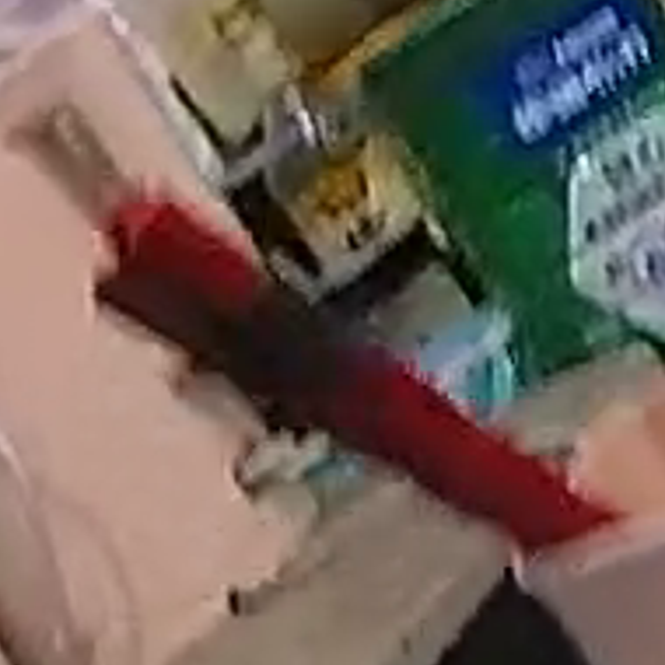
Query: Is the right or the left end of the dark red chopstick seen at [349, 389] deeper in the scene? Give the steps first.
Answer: Ends: right [604, 548]; left [97, 231]
Axis, left to right (right, down, forward): [0.84, 0.53, 0.14]
Result: the right end
